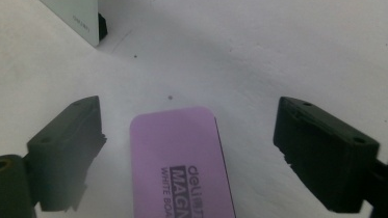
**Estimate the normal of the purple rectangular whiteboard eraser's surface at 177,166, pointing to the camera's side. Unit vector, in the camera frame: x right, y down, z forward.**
[0.02, -0.35, -0.94]

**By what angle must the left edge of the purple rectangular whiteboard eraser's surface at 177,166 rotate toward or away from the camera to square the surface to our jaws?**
turn it 5 degrees toward the camera

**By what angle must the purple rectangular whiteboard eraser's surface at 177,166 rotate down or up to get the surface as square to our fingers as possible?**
turn it 42 degrees down

